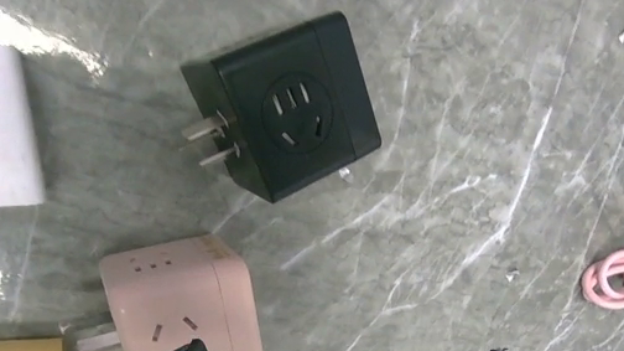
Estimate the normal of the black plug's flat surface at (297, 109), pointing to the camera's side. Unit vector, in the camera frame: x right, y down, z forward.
(0.42, 0.14, -0.90)
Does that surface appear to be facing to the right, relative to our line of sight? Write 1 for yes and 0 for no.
1
